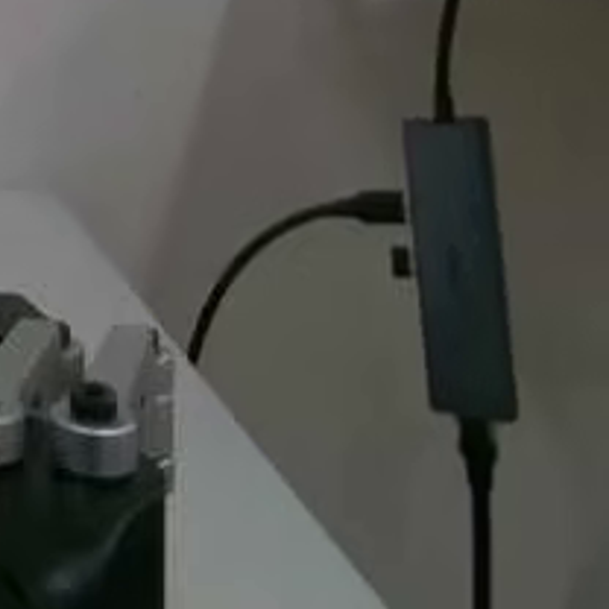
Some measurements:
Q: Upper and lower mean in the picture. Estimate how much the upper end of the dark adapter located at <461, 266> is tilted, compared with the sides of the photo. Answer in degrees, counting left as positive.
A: 4
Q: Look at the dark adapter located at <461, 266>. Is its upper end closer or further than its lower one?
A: closer
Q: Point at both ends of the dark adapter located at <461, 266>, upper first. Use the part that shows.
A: <449, 119> and <473, 420>
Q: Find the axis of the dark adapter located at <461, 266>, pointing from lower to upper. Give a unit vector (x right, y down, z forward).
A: x=-0.01, y=-0.98, z=-0.19
